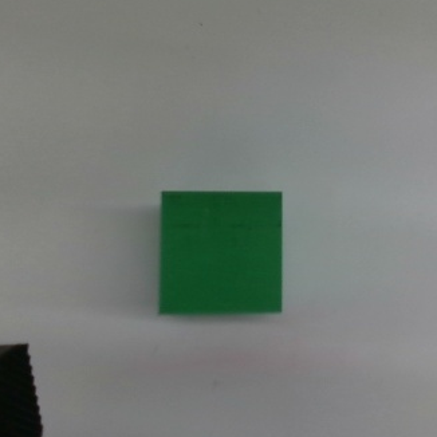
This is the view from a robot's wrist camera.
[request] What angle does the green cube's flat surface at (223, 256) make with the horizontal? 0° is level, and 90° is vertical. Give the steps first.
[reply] Normal (right, down, forward): [0.00, 0.04, -1.00]
Up: [0.01, -0.08, -1.00]
Result: 7°.
